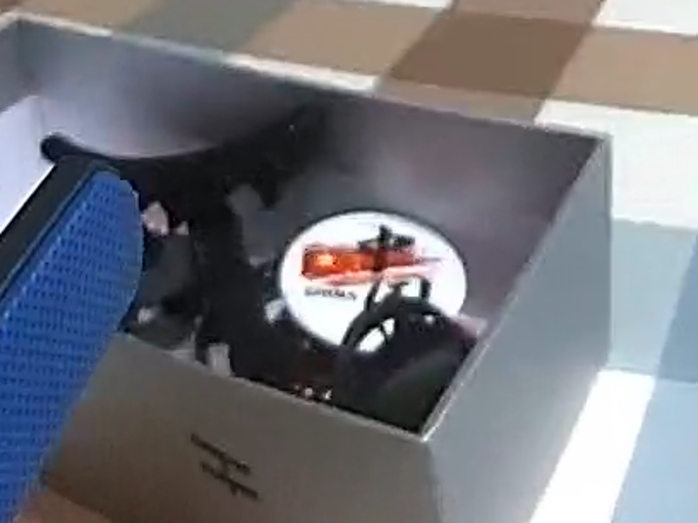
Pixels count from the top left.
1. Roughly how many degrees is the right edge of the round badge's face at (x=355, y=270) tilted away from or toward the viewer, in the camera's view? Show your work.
Normal (right, down, forward): x=0.00, y=-0.69, z=-0.73
Result: 0°
